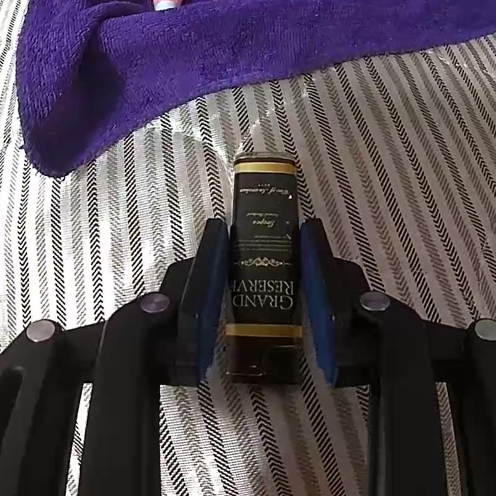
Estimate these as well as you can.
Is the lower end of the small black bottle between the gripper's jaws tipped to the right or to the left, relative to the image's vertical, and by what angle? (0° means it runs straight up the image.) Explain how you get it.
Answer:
Ends: lower (x=262, y=384); upper (x=264, y=149)
Result: 0 deg
